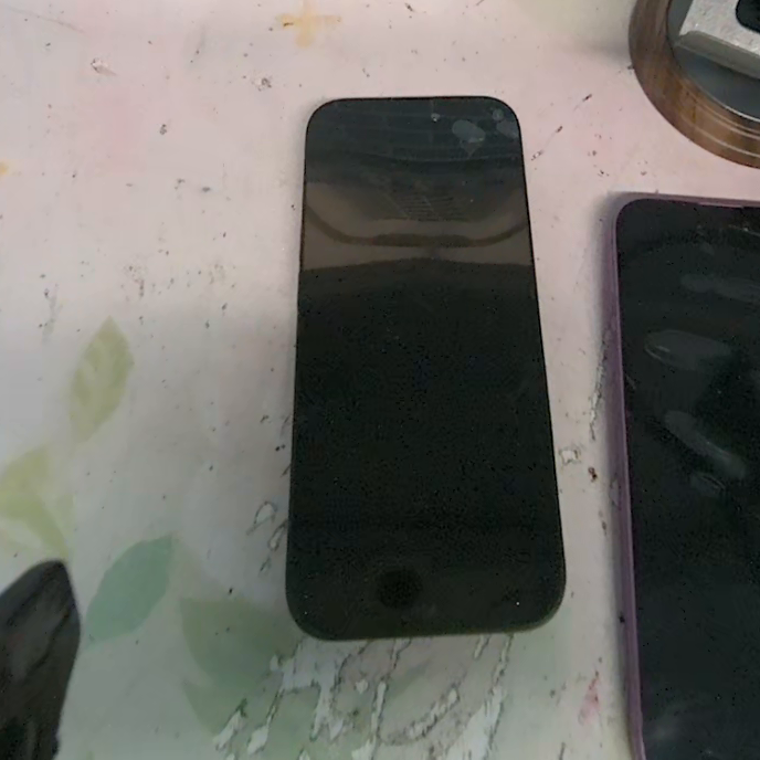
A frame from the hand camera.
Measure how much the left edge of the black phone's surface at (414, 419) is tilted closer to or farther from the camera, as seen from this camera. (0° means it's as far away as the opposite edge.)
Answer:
3 degrees closer to the camera.
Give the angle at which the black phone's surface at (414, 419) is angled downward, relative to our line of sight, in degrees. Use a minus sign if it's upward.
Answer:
-11
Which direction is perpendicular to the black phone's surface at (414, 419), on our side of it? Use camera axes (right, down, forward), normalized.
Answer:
[0.01, -0.24, -0.97]
